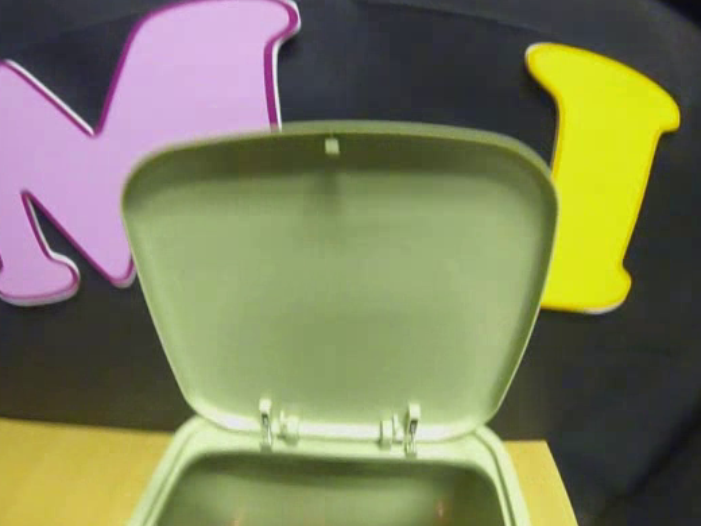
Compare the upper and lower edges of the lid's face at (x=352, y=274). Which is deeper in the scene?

Lower.

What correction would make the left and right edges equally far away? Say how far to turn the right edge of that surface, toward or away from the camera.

Turn it away from the camera by 2°.

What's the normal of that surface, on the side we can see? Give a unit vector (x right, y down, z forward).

(-0.03, 0.44, -0.90)

